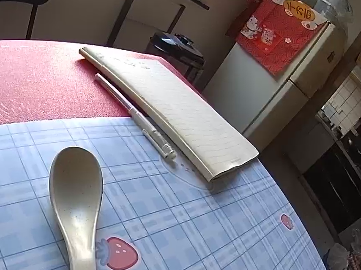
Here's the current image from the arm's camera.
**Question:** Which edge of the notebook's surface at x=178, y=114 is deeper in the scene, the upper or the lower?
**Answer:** The upper edge

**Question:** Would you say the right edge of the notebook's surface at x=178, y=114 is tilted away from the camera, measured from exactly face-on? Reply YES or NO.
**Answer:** YES

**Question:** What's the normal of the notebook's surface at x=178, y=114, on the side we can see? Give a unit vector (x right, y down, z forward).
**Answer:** (0.57, -0.72, -0.40)

